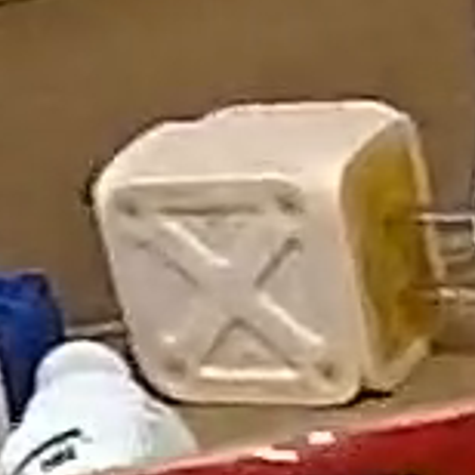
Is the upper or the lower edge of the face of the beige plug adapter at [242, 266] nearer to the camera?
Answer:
upper
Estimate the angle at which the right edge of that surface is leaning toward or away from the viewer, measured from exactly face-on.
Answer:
toward by 26°
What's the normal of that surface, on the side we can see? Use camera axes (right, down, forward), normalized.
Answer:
[-0.42, 0.36, -0.84]
